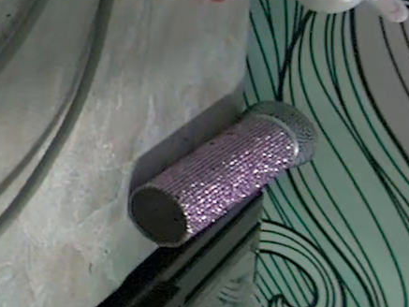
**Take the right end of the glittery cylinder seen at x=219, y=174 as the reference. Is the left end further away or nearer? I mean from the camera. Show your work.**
Ends: left x=142, y=233; right x=302, y=112
Axis, right to left (right, down, forward): [-0.40, 0.33, -0.85]
Result: nearer

